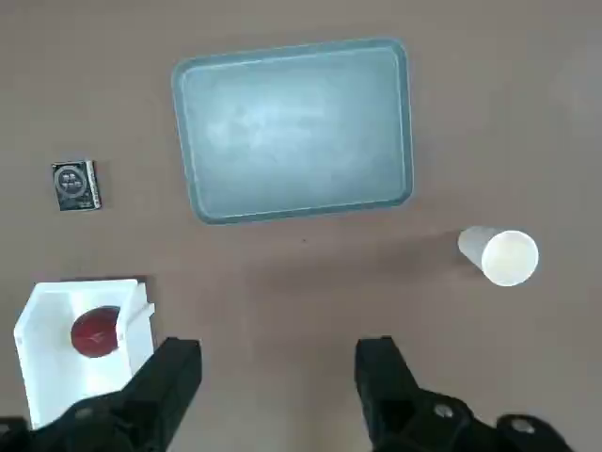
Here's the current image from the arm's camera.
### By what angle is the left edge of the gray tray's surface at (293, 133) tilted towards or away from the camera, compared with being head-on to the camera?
Away by 1 degree.

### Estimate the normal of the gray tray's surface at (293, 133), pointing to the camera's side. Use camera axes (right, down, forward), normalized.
(0.00, 0.18, -0.98)

